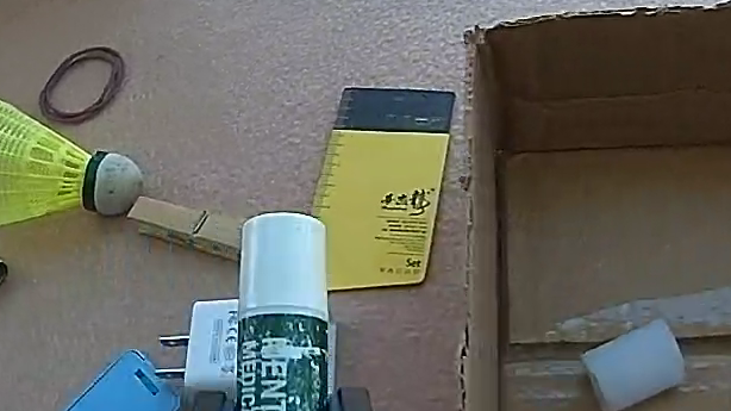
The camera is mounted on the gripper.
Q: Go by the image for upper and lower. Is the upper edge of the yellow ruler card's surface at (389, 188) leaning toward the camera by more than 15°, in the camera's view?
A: No
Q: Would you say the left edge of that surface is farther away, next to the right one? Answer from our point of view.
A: Yes
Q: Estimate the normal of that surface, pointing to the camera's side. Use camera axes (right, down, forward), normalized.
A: x=-0.21, y=-0.55, z=-0.81
